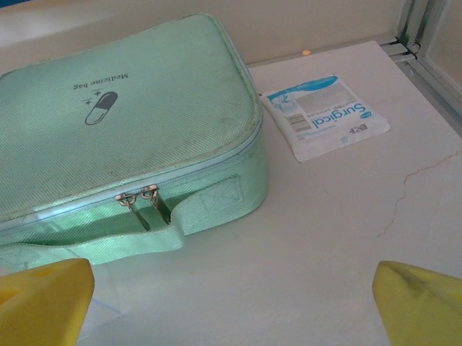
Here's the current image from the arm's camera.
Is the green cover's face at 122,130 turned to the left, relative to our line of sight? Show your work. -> Normal (right, down, forward): x=-0.20, y=-0.59, z=-0.78
Result: yep
